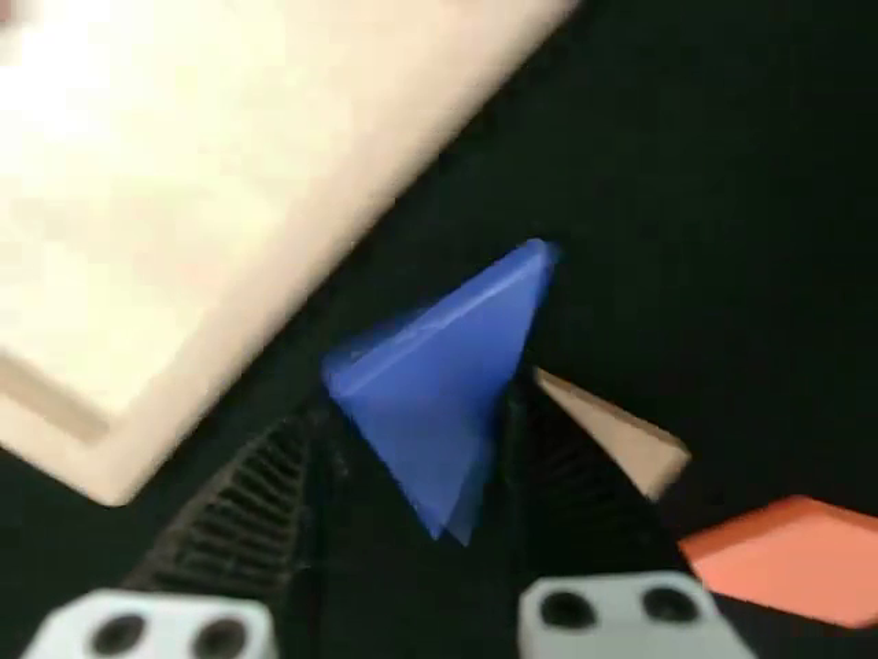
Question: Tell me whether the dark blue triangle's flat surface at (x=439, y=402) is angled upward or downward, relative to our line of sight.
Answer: down

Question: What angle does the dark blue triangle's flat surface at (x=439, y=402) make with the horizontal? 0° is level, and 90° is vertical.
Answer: 2 deg

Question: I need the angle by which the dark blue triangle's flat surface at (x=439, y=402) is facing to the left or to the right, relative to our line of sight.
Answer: right by 4 deg

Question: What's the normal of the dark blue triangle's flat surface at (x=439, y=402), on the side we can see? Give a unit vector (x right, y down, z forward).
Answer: (0.06, 0.38, -0.92)

